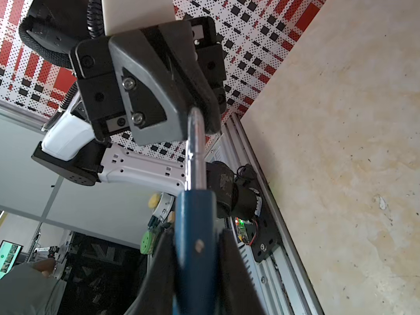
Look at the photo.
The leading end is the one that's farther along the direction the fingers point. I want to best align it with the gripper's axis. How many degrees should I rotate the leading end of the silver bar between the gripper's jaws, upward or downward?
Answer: turn it downward by 22 deg
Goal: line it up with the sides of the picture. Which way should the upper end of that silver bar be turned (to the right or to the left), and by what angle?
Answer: 0 deg
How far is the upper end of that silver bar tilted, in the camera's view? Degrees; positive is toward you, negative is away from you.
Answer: -32
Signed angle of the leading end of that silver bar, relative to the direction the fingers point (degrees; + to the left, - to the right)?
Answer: -1
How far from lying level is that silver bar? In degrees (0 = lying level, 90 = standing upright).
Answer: 5 deg
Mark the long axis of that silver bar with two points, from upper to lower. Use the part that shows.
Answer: (196, 107) and (196, 190)
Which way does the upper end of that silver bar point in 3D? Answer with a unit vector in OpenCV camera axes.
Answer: x=-0.03, y=-0.87, z=0.49
